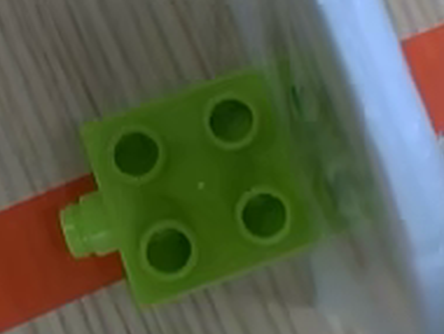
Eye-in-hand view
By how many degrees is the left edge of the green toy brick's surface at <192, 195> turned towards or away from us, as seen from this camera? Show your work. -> Normal (right, down, forward): (0.07, -0.03, -1.00)
Result: 2° towards us
